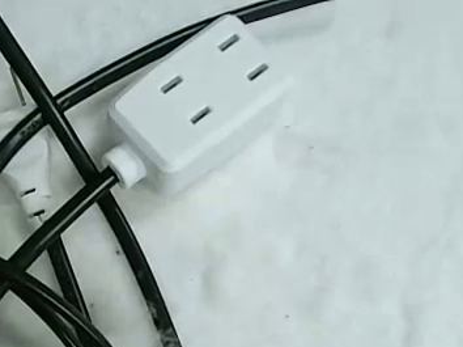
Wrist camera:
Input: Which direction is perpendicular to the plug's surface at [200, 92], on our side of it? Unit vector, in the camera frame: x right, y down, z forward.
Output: (0.12, -0.39, -0.91)
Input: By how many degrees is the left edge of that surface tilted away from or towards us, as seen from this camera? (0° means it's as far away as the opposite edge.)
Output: 4° towards us
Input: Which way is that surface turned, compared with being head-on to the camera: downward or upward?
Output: upward
